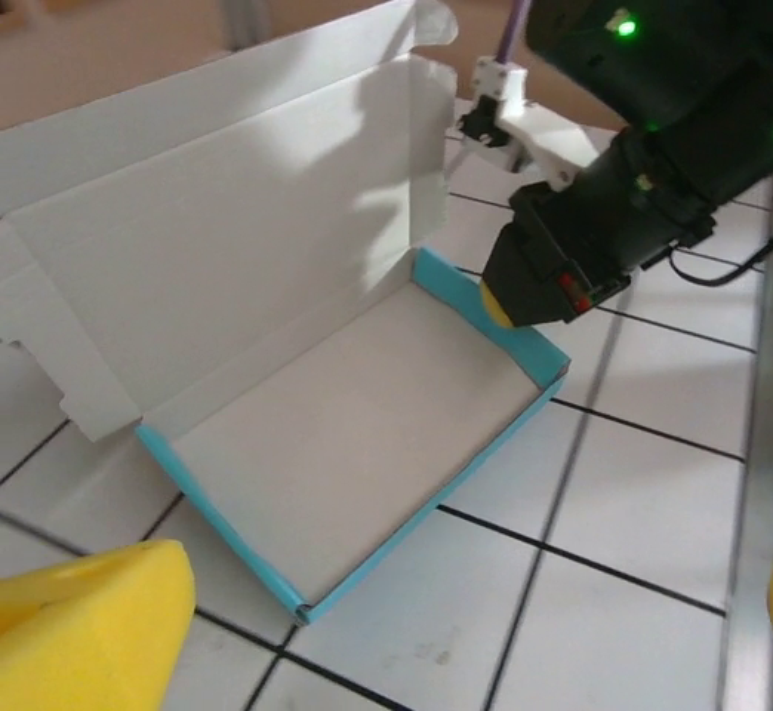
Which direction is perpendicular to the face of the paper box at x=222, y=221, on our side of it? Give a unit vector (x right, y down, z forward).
(0.67, 0.60, -0.44)

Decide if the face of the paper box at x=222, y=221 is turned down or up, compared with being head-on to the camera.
down

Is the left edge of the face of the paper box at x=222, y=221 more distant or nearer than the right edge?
nearer

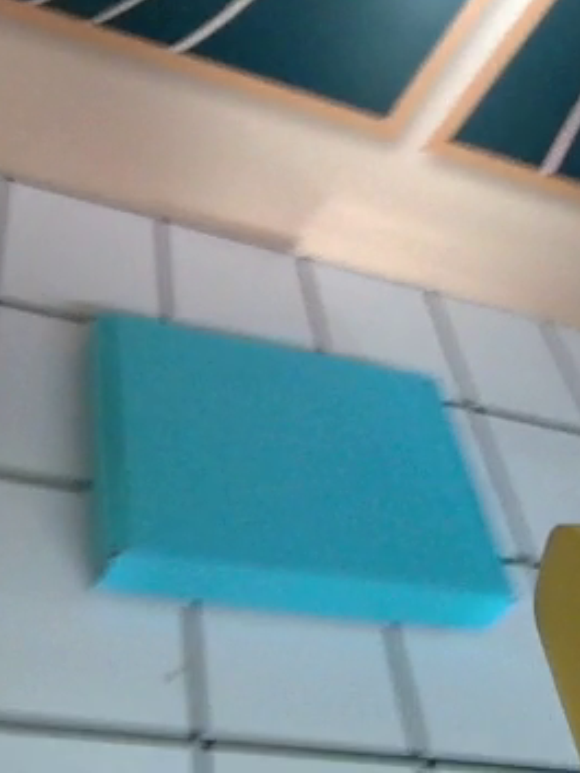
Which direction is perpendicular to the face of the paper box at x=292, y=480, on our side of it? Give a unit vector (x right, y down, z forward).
(0.46, -0.59, -0.66)

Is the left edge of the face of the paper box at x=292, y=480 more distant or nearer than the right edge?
nearer

